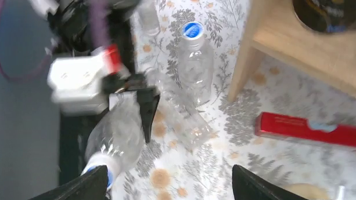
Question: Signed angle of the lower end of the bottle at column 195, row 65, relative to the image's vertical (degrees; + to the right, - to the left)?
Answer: 5

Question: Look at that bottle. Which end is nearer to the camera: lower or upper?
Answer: upper

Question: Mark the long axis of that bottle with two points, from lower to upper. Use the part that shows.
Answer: column 199, row 105 and column 191, row 22

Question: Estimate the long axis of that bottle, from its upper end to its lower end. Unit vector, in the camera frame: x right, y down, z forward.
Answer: x=0.13, y=0.50, z=0.86

